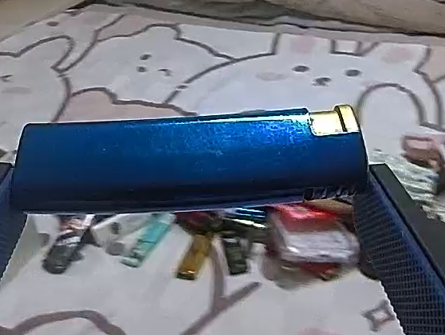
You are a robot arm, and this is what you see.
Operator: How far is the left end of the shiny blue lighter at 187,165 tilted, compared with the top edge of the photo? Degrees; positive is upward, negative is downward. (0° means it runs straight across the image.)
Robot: -4
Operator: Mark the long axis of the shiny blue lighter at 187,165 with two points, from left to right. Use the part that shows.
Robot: 9,173 and 365,146
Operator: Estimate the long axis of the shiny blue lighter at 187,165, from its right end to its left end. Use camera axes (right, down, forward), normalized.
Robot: [-1.00, 0.08, -0.03]
